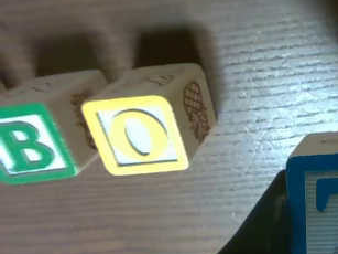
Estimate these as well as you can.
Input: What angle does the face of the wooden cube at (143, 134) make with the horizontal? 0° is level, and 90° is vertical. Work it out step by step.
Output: Normal (right, down, forward): x=-0.41, y=0.47, z=-0.78
Up: x=-0.42, y=0.48, z=-0.77
Result: 1 degree
